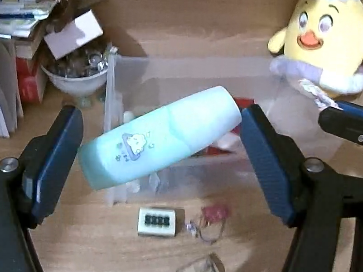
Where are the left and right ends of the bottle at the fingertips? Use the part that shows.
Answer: (82, 172) and (235, 101)
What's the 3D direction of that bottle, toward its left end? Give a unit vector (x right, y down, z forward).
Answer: [-0.89, 0.44, -0.12]
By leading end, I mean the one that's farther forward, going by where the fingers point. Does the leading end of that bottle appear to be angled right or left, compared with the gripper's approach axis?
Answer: Right
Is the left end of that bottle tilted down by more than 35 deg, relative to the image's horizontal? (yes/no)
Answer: No
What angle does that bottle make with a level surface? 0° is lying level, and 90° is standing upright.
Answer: 18 deg
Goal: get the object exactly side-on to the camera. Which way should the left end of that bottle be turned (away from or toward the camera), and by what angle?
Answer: Turn it away from the camera by 3 deg
